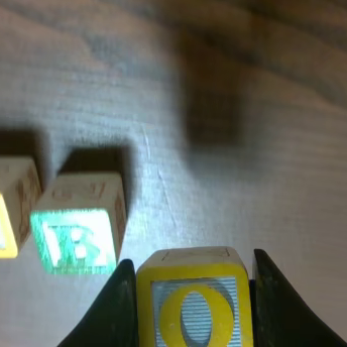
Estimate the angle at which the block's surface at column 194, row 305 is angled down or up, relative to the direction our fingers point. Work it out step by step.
Normal (right, down, forward): x=-0.06, y=0.02, z=-1.00
Fingers: x=0.03, y=-0.44, z=0.90
Result: up by 25°
